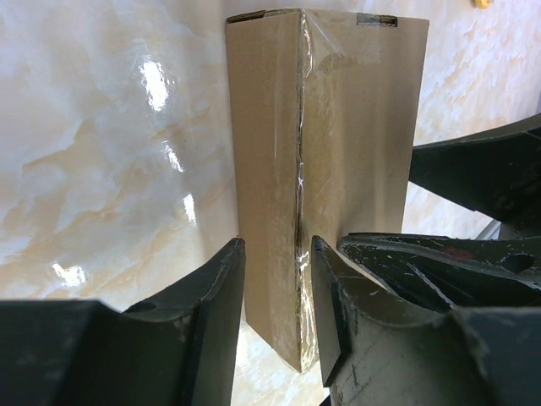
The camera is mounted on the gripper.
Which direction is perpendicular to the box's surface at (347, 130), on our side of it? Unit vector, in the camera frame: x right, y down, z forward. x=0.61, y=0.31, z=-0.73
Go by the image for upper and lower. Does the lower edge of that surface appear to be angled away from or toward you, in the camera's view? away
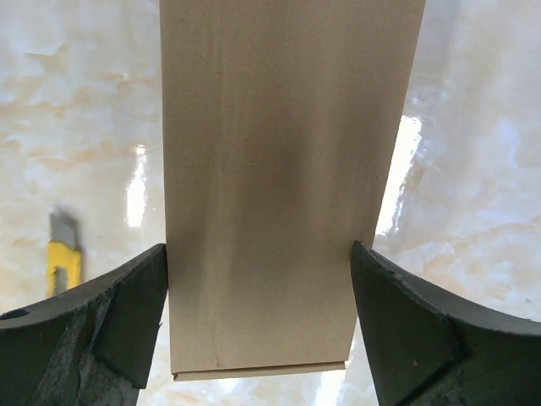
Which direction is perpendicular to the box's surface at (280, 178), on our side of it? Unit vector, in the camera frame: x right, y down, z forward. x=0.12, y=0.33, z=-0.94
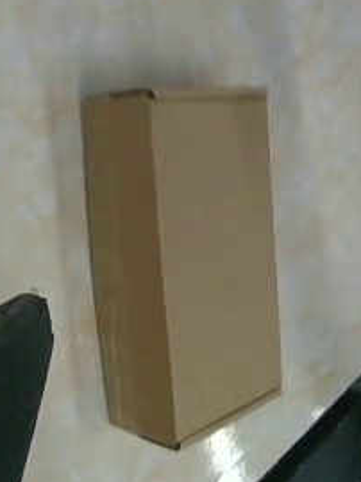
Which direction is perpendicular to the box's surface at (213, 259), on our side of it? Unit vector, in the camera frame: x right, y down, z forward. x=0.71, y=0.06, z=-0.70
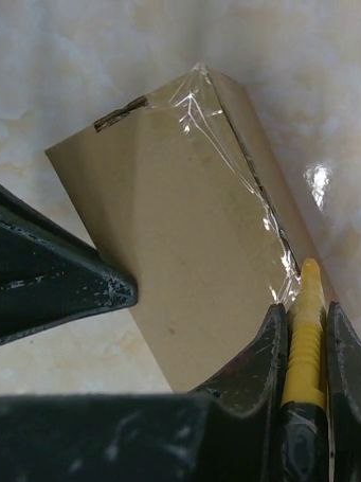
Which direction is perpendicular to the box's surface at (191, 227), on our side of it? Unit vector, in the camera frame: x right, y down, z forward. x=-0.45, y=0.20, z=-0.87
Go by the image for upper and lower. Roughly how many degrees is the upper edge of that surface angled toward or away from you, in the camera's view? 11 degrees toward
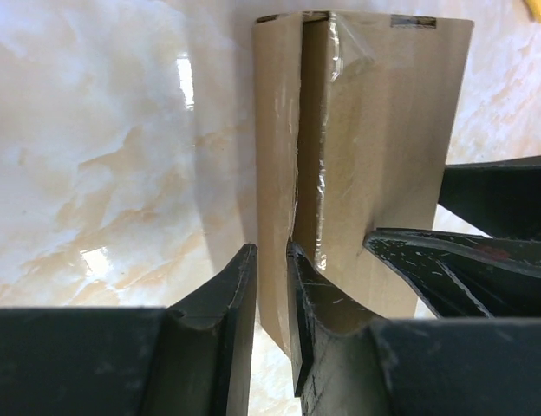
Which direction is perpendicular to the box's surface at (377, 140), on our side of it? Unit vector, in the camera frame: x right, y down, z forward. x=0.54, y=0.36, z=-0.77
